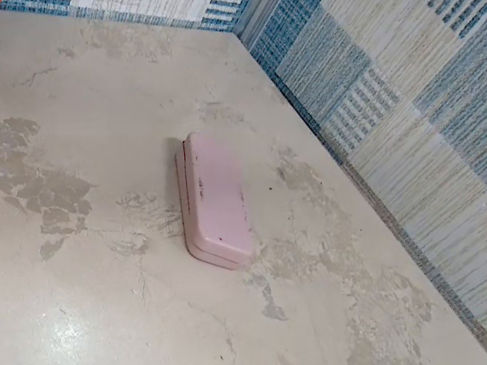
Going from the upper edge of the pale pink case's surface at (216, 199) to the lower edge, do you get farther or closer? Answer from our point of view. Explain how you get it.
Normal (right, down, forward): [0.54, -0.68, -0.50]
Result: closer

